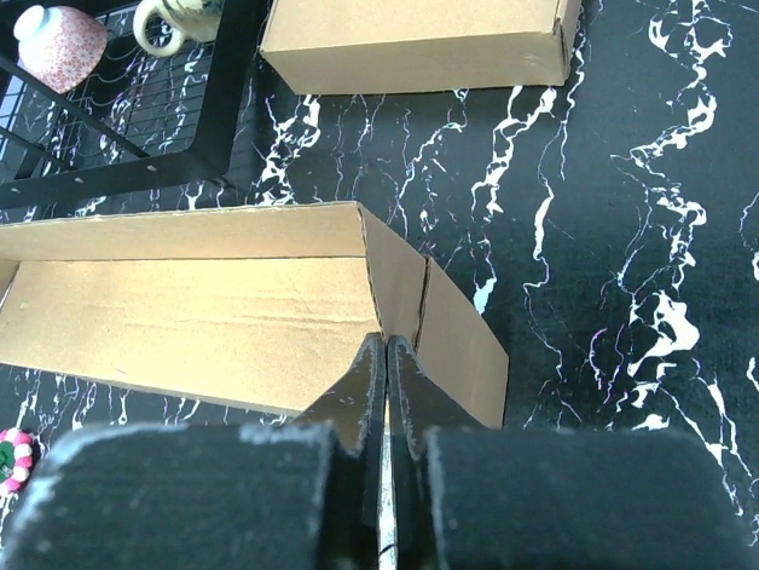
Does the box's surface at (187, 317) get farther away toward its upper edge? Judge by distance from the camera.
Yes.
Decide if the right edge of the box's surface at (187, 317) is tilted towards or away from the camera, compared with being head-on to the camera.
Towards the camera.
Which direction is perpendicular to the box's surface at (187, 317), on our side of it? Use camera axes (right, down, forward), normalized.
(-0.41, -0.31, -0.86)
